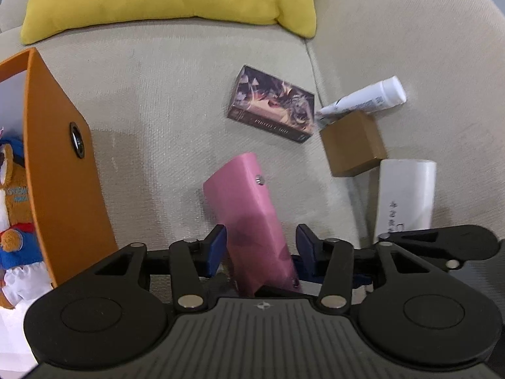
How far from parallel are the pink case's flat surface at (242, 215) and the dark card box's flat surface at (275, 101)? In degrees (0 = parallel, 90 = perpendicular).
68°

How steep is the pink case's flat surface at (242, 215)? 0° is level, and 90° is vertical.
67°

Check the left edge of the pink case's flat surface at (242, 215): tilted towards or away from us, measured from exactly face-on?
Away

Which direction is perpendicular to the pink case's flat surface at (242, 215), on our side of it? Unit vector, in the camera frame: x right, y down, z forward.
[-0.70, 0.10, -0.71]

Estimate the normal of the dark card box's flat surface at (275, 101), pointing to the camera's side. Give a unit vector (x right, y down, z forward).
[0.35, -0.25, -0.90]

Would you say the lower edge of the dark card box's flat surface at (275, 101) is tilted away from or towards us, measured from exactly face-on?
Towards

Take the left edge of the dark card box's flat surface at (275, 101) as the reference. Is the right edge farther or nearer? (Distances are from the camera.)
Farther

